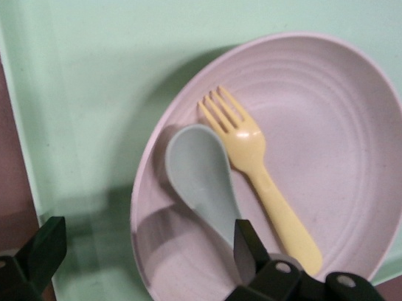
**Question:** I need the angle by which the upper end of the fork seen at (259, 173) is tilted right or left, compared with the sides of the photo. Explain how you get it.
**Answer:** Ends: upper (213, 89); lower (313, 274)
Result: 28° left

